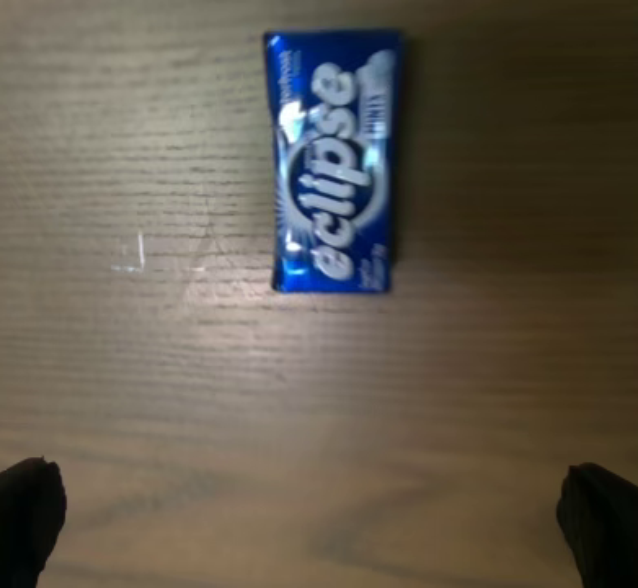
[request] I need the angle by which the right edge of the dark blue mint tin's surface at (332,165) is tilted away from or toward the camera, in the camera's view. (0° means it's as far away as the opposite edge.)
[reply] Toward the camera by 1°.
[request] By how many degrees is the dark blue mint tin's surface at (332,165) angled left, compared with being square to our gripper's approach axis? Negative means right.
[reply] 1
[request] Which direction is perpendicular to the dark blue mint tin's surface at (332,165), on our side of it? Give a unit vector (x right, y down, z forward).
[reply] (-0.04, 0.34, -0.94)
